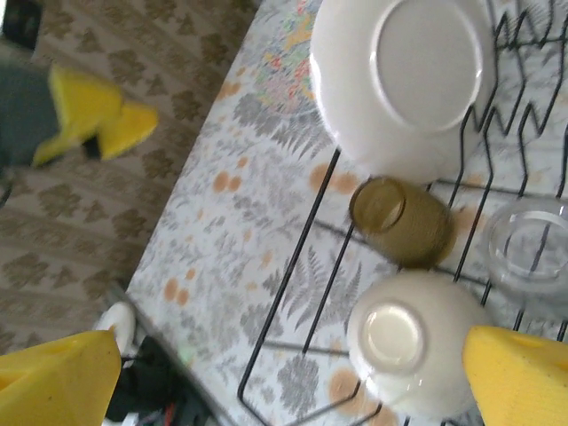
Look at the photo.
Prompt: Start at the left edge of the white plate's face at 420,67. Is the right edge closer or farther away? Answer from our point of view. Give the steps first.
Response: Normal (right, down, forward): (0.21, 0.16, -0.96)
Result: farther away

